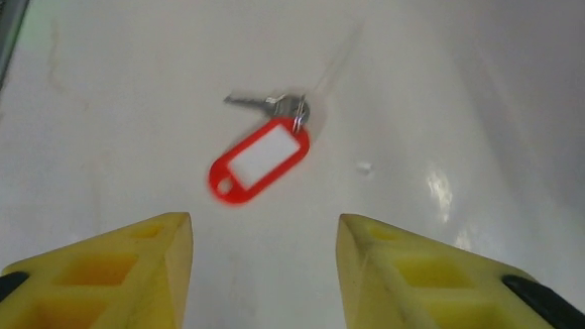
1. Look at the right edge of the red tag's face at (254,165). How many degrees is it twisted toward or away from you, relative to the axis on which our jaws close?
3° away from me.
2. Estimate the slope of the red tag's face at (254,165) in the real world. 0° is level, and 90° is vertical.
3°.
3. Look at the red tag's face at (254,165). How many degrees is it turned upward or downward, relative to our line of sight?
20° upward.
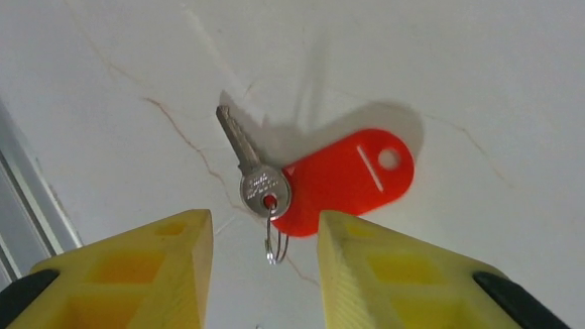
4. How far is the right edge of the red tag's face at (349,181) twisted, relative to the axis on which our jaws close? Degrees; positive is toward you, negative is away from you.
20
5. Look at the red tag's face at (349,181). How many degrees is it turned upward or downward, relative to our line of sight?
17° downward.
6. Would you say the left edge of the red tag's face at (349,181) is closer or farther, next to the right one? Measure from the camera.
Farther.
